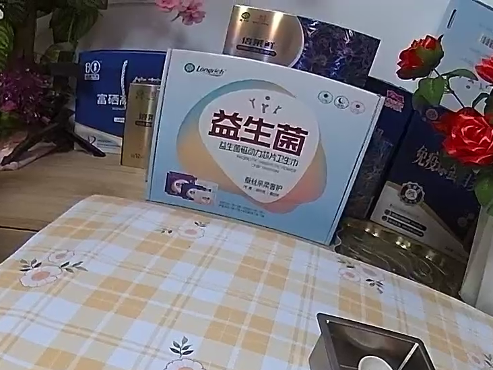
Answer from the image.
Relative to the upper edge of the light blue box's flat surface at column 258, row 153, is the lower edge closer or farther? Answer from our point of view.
Farther
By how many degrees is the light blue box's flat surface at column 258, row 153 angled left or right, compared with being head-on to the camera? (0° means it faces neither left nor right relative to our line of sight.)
Left by 9 degrees
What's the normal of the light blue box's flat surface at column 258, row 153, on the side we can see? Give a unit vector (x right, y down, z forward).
(-0.18, 0.28, -0.94)
